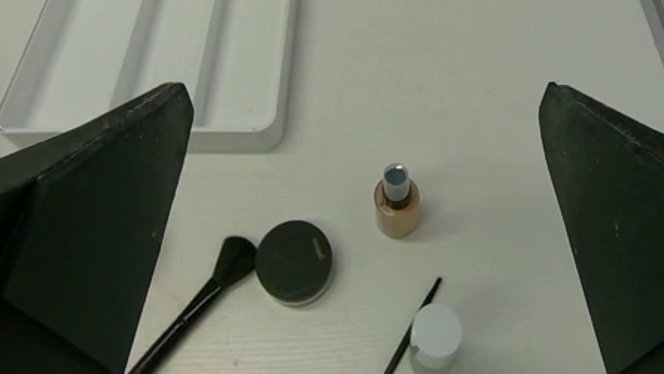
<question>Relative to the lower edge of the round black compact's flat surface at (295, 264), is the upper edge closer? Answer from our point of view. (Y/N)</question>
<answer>N</answer>
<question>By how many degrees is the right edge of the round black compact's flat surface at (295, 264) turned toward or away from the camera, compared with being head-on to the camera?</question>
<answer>Toward the camera by 10°</answer>
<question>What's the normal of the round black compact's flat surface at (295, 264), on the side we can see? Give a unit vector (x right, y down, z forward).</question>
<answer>[-0.12, -0.28, -0.95]</answer>
